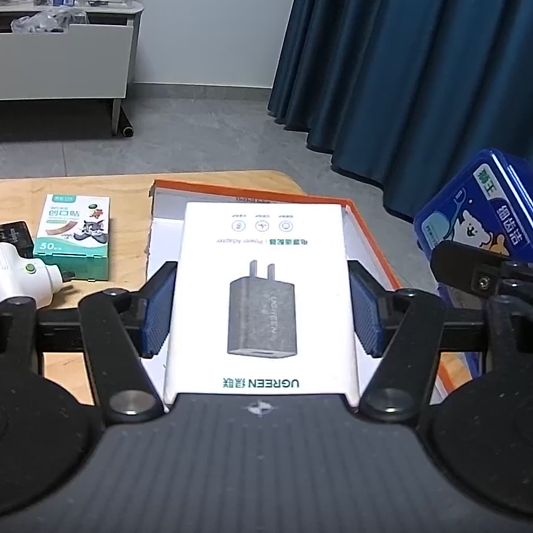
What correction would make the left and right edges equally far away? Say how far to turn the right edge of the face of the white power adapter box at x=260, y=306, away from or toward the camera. 0°
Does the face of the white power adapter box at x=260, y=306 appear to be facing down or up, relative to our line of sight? up
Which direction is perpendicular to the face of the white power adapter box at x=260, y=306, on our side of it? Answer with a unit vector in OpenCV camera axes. x=0.01, y=-0.56, z=-0.83
